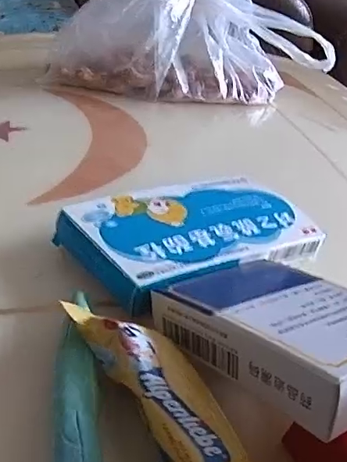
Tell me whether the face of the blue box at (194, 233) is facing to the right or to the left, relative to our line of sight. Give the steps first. Normal (right, down, forward): [0.15, -0.81, -0.57]
Result: Right
